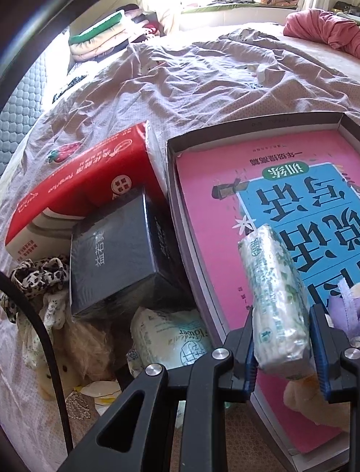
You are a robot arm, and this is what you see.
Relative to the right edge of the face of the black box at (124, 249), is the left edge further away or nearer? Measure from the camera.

further away

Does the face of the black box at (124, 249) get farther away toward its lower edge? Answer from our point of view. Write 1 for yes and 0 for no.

0

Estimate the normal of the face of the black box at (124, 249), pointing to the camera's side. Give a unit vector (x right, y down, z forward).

[-0.36, -0.51, -0.78]

